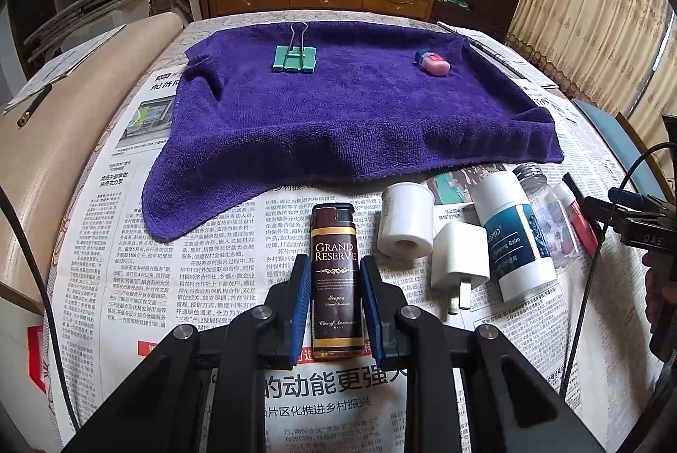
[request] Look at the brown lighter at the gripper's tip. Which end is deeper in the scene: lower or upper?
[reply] Upper.
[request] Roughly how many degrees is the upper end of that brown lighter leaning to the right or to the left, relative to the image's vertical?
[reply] Left by 1°.
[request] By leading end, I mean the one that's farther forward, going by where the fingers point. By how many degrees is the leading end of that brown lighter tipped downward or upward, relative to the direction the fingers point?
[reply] Up by 43°.
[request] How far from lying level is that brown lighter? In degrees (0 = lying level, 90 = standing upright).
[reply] 4°.
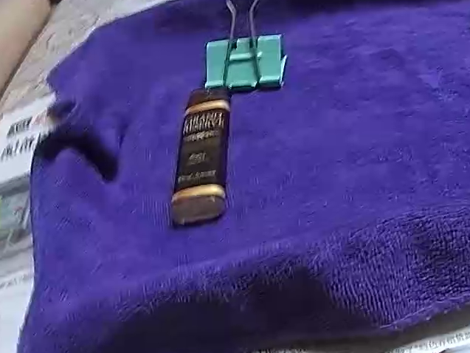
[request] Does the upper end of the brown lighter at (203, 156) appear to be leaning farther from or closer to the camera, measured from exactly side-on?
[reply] Farther.
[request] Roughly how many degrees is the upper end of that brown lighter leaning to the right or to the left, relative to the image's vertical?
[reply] Right by 7°.
